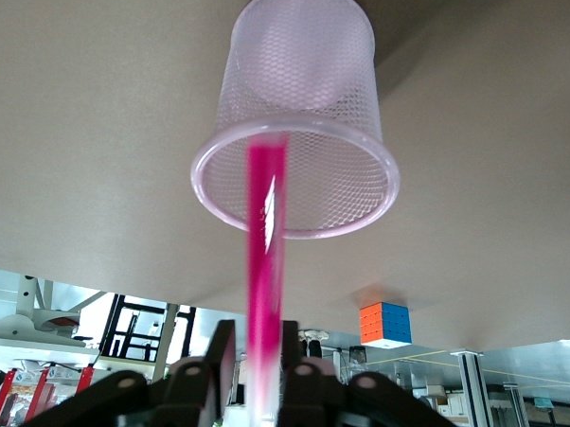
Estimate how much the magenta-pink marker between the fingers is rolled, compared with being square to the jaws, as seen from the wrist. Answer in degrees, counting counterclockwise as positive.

-3

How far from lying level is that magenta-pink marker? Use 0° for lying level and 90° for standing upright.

46 degrees

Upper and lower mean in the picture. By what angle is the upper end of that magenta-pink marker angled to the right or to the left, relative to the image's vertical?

2 degrees to the right

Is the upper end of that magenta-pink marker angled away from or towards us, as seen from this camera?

towards us

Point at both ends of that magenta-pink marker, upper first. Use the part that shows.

(269,133) and (261,426)

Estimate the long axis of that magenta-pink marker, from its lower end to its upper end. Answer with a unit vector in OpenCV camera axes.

[0.04, -0.97, -0.26]

